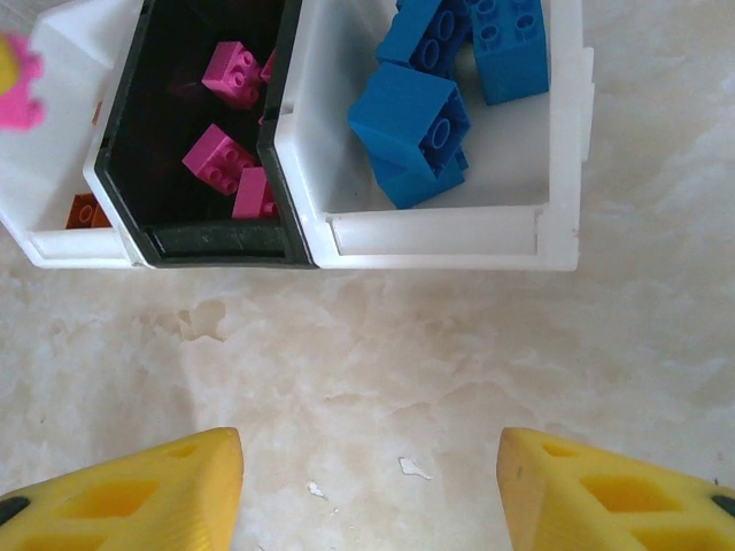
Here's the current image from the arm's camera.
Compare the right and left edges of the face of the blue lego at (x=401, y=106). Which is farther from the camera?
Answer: The left edge
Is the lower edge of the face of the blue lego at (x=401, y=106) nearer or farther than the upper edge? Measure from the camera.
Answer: Nearer
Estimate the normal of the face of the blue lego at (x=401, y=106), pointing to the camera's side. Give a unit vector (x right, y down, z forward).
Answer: [-0.39, -0.28, -0.88]
